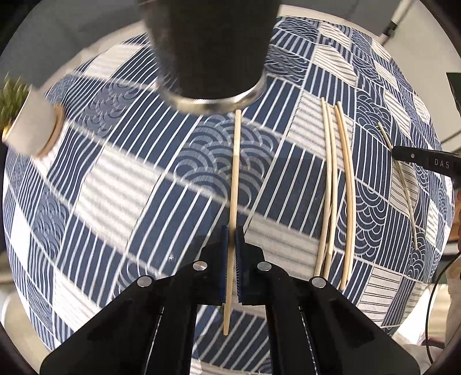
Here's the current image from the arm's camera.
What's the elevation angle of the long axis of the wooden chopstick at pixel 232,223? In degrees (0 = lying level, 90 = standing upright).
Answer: 0 degrees
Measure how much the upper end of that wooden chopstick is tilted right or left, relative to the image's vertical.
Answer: 3 degrees right
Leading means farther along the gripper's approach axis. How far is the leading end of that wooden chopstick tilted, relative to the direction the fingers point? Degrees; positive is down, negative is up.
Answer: -62
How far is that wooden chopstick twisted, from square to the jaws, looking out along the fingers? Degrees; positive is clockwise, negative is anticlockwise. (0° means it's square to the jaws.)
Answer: 3
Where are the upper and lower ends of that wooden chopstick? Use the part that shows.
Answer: 237,109 and 226,335
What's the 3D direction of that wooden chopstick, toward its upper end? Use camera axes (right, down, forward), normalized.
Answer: x=0.05, y=-0.97, z=0.22
